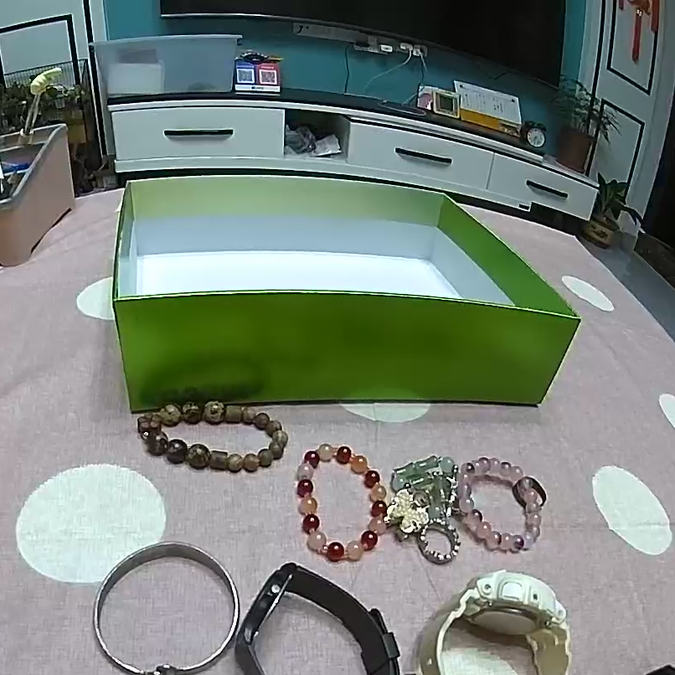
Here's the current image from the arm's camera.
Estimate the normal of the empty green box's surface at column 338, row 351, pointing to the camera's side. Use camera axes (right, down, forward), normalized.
(0.26, 0.58, -0.77)
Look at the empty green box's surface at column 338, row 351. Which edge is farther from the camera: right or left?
Right.
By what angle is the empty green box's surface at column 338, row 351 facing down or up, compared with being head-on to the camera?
Down by 38°.
